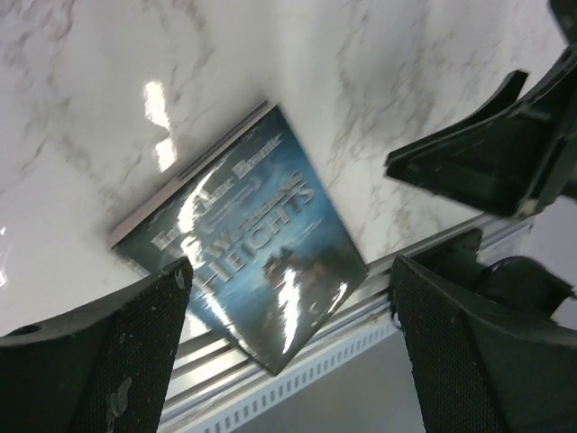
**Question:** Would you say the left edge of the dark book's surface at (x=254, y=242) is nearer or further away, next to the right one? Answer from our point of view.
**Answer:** nearer

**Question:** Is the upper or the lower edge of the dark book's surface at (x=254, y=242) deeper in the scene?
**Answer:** lower

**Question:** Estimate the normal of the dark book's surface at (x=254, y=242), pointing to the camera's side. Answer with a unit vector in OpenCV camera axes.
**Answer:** x=0.56, y=0.33, z=-0.76

